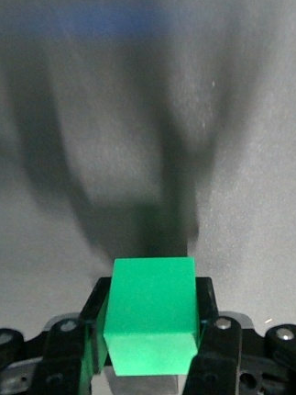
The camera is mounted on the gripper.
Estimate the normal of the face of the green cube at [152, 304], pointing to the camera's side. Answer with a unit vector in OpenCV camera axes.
[-0.07, -0.73, -0.68]
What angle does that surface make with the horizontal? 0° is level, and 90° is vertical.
86 degrees
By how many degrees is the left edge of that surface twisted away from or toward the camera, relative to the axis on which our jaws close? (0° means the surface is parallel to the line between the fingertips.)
0 degrees
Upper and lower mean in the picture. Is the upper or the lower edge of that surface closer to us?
Lower
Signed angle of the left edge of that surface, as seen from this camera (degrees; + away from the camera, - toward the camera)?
5
